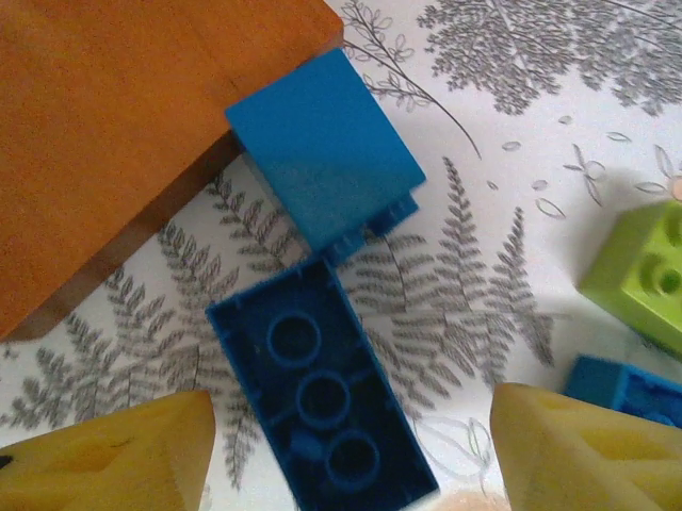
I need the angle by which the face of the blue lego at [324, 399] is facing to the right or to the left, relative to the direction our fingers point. 5 deg right
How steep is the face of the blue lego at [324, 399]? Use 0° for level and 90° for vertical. 3 deg
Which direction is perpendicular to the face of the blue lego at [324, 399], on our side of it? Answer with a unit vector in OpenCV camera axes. [0.05, -0.13, -0.99]
